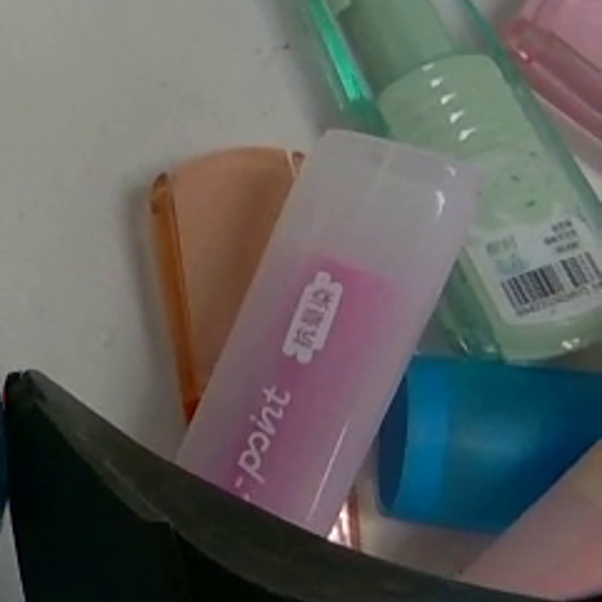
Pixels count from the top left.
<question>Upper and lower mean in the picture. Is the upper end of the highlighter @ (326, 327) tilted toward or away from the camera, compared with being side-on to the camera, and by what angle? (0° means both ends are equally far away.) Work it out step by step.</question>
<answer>Ends: upper (407, 144); lower (248, 501)
Axis, lower to upper (right, down, forward): x=0.37, y=-0.93, z=0.02
Result: 0 degrees</answer>
